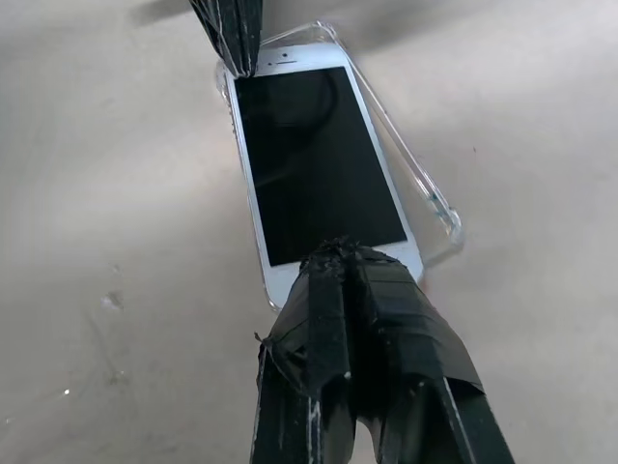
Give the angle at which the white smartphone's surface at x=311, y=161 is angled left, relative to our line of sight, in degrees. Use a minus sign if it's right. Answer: -1
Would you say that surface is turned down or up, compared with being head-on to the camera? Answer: up
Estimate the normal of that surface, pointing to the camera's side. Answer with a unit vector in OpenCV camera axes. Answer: [0.02, -0.31, -0.95]
